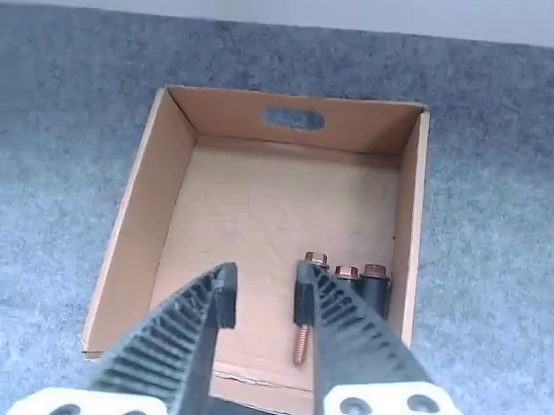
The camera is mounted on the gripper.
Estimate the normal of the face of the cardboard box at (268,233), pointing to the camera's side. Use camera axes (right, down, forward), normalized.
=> (-0.17, -0.31, -0.93)
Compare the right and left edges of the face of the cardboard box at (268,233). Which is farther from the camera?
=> the left edge
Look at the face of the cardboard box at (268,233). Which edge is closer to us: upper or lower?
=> the lower edge
